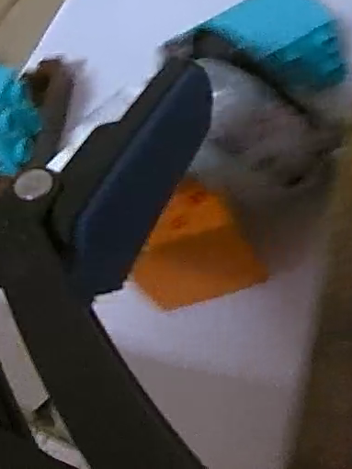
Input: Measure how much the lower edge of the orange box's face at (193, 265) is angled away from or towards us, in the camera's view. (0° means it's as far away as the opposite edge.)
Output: away by 57 degrees
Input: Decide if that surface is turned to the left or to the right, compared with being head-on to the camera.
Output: right
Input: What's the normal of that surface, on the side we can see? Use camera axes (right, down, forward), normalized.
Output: (0.11, 0.80, -0.59)
